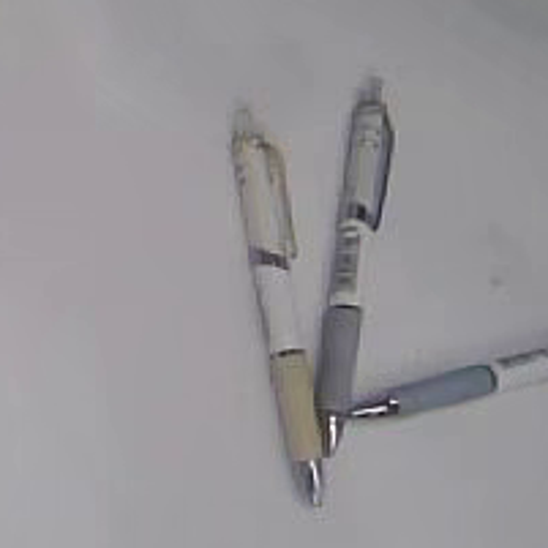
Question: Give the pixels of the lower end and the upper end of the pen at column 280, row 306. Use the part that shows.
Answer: column 310, row 506 and column 250, row 105

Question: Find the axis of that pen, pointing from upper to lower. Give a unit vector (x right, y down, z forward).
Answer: [0.15, 0.94, -0.32]

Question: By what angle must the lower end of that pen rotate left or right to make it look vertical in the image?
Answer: turn it 9 degrees left

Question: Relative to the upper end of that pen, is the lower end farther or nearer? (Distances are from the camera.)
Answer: nearer

